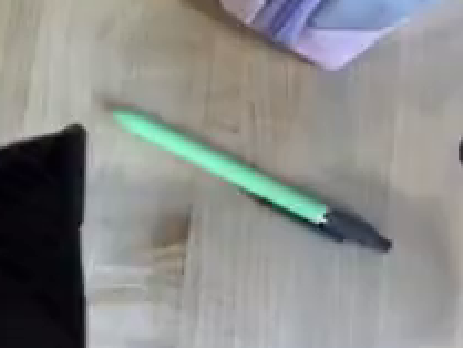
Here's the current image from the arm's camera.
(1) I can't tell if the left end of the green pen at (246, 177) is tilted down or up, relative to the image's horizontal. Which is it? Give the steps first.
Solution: Ends: left (113, 111); right (390, 249)
Result: up
